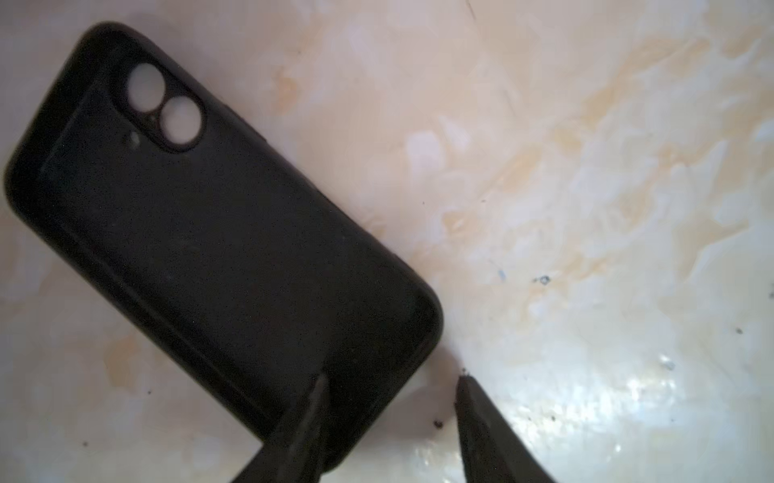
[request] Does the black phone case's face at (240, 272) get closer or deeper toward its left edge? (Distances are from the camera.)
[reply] Deeper.
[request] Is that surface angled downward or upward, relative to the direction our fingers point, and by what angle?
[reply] Up by 25°.
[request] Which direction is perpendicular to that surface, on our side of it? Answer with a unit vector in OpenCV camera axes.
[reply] x=-0.07, y=0.04, z=-1.00
